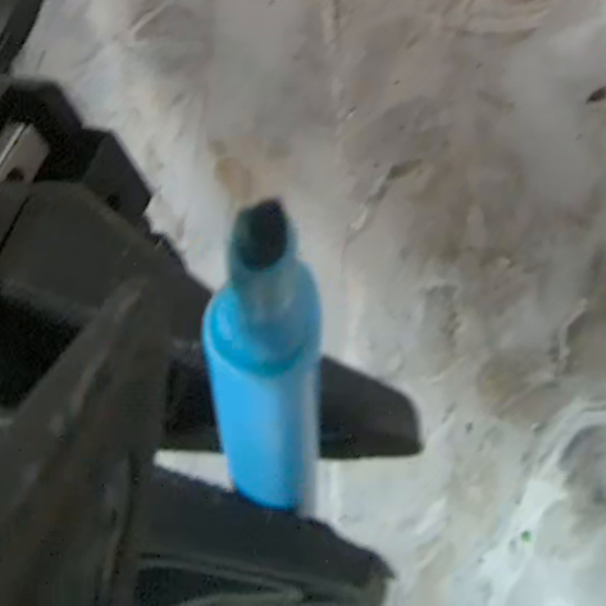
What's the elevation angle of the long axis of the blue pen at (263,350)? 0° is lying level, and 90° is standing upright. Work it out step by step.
Ends: lower (269,521); upper (257,201)
Axis, upper to lower (right, down, forward): [0.01, 0.45, 0.89]
Up: [-0.75, -0.12, -0.65]
Result: 40°

